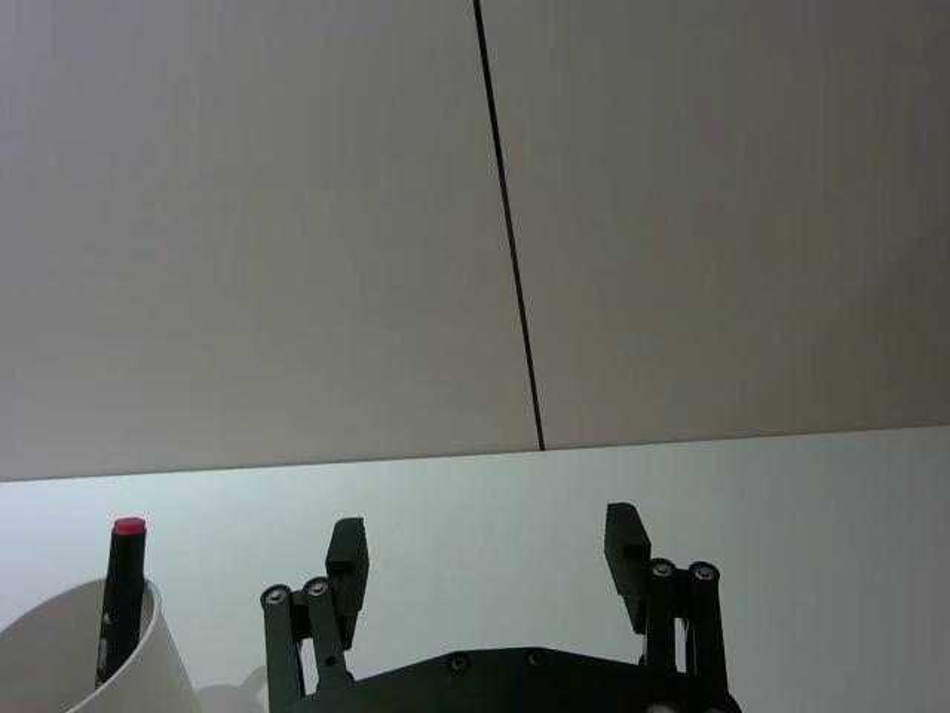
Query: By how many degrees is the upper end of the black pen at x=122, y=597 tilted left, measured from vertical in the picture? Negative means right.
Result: -7
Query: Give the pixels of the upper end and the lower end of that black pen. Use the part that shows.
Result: x=131, y=517 and x=112, y=684
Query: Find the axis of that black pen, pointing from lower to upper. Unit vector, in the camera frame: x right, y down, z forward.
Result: (0.14, -0.99, -0.04)
